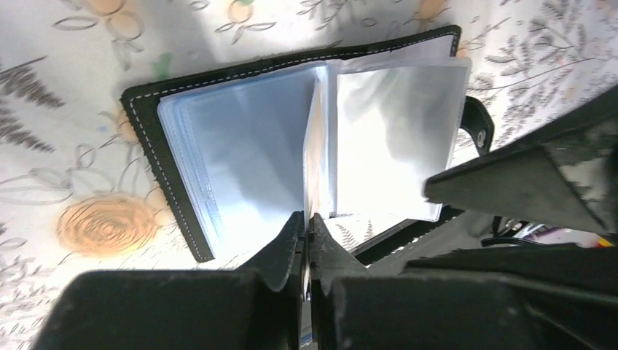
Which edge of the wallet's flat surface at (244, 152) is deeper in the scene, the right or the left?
The right edge.
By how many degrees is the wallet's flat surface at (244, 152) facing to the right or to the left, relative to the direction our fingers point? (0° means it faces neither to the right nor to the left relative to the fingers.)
21 degrees to the right.
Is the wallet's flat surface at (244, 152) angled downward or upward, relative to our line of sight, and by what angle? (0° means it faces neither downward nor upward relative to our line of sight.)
29 degrees downward.
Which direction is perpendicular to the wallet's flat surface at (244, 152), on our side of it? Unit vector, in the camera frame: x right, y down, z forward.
[0.35, 0.54, -0.77]
